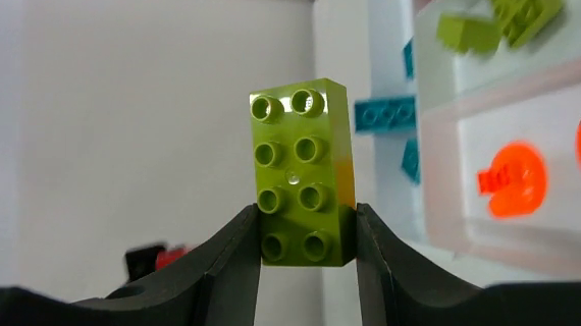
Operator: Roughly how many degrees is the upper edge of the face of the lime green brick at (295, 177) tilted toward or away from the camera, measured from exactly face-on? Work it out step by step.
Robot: Normal (right, down, forward): (-0.38, -0.04, -0.92)
Result: 0°
